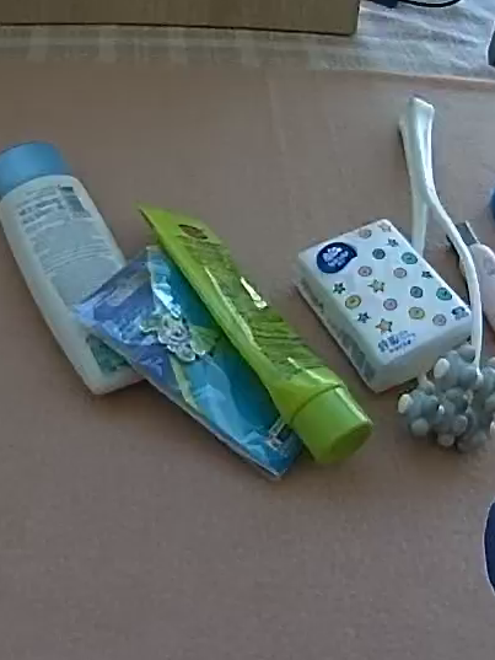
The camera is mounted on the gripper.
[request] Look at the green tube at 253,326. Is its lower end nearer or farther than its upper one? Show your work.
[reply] Ends: lower 352,452; upper 152,199
Axis, upper to lower (right, down, forward): (0.53, 0.68, -0.50)
Result: Nearer
